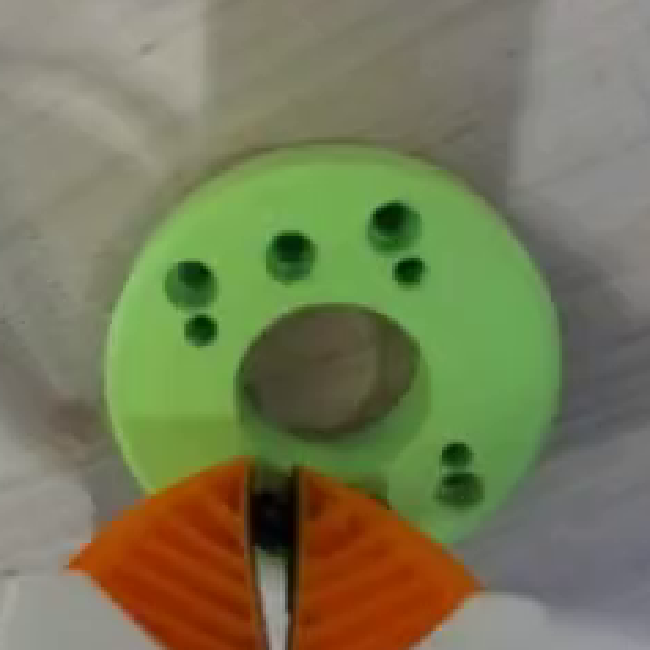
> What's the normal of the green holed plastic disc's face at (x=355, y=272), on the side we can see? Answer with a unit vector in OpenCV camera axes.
(0.04, 0.37, -0.93)
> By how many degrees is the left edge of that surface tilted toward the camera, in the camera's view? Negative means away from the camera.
4
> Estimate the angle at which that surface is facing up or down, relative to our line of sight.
19° down
